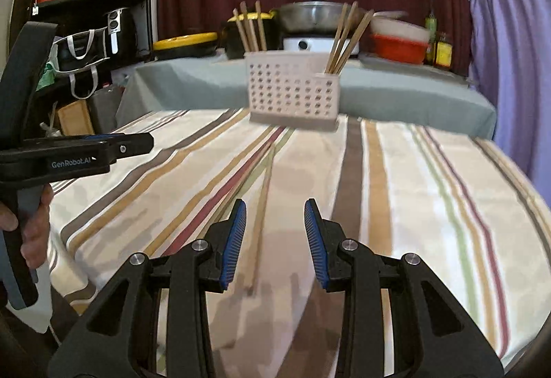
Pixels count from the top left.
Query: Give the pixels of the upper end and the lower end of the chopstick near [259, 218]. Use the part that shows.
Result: [272, 145] and [247, 291]
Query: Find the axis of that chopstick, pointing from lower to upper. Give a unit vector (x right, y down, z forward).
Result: [0.07, -0.61, 0.79]
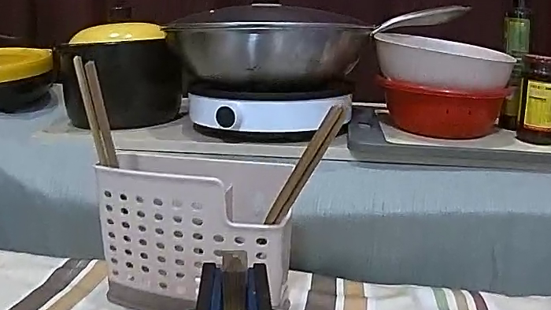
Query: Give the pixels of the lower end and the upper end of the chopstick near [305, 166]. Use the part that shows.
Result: [268, 226] and [341, 106]
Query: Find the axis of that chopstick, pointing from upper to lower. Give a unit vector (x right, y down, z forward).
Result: [-0.37, 0.68, 0.63]
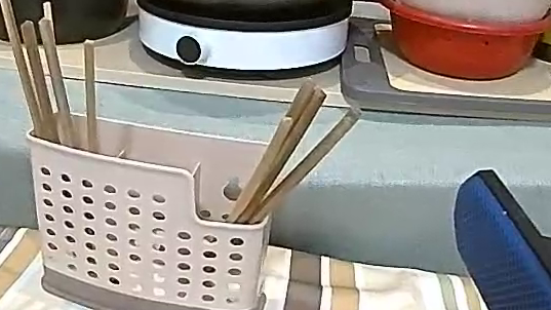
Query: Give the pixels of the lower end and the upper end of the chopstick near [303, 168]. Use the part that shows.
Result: [248, 223] and [357, 111]
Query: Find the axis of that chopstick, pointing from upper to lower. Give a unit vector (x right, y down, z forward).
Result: [-0.50, 0.55, 0.66]
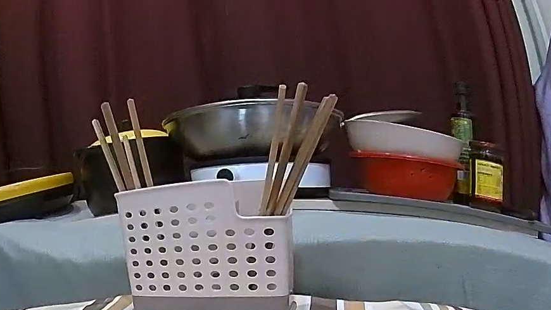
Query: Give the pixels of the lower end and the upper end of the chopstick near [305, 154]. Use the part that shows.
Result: [277, 216] and [332, 93]
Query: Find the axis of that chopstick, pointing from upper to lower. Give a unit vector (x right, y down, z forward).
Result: [-0.34, 0.88, 0.33]
